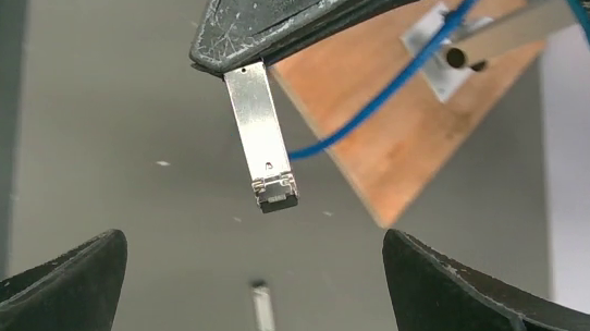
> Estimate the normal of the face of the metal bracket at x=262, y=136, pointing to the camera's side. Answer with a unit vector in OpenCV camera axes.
x=-0.03, y=0.07, z=-1.00
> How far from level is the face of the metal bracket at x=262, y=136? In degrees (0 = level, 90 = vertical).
33 deg
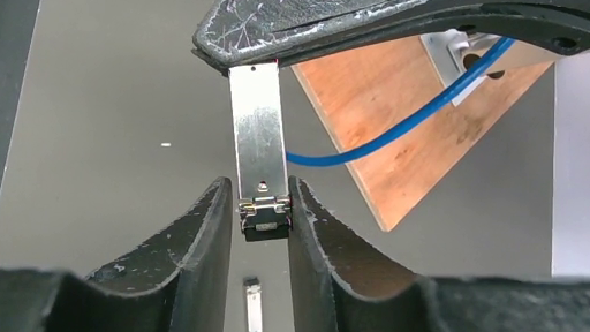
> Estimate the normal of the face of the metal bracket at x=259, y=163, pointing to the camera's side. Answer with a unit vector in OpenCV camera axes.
x=0.09, y=0.05, z=-0.99
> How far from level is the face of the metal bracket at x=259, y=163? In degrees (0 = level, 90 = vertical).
26 deg
